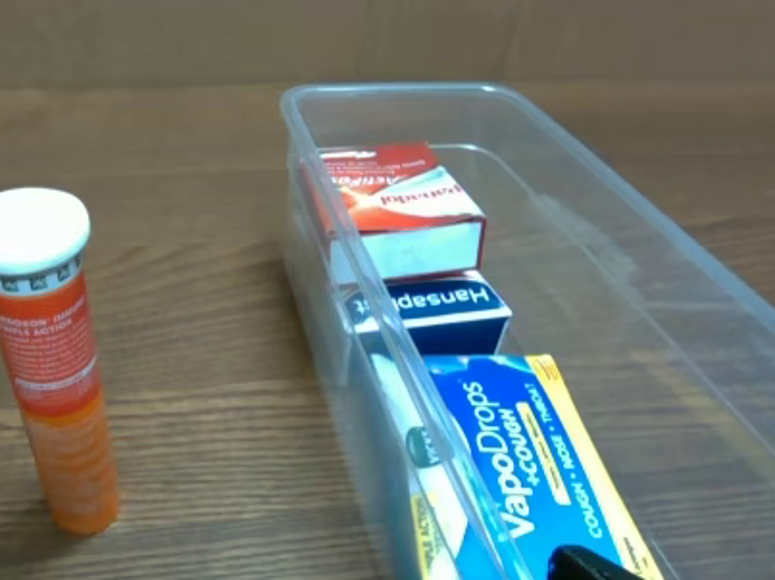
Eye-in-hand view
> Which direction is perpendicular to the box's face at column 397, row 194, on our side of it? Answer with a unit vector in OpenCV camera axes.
x=0.15, y=-0.79, z=-0.60
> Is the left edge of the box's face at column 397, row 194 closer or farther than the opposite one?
Closer
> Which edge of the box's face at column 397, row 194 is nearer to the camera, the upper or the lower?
Lower
